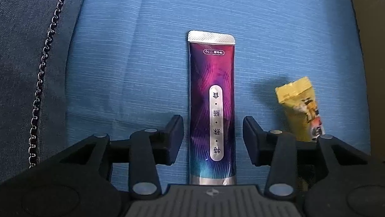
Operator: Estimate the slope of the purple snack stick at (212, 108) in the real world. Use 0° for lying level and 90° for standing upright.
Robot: 2°
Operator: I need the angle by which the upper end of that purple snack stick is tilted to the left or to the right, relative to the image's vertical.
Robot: 0°
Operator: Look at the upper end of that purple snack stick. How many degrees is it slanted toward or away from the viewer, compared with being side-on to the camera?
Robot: 11° away from the viewer
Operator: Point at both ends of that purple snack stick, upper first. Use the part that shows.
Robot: (212, 30) and (212, 185)
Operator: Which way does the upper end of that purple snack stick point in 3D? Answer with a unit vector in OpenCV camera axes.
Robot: [0.03, -0.99, 0.17]
